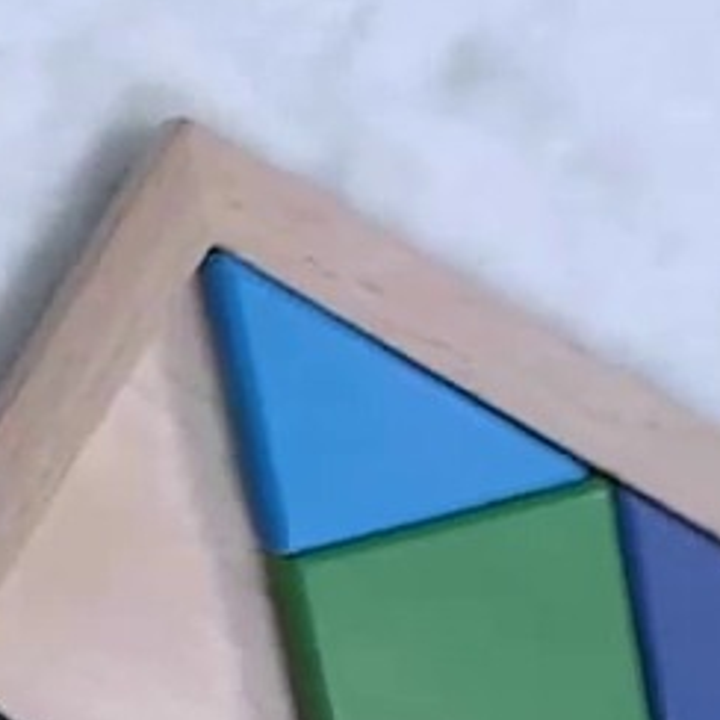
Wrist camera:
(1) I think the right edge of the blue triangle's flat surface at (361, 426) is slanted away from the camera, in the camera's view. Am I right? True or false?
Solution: True
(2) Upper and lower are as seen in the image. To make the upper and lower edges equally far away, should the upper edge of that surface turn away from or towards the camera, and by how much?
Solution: Turn it 7° away from the camera
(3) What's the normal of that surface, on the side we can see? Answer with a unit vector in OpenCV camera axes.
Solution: x=0.35, y=0.06, z=-0.93
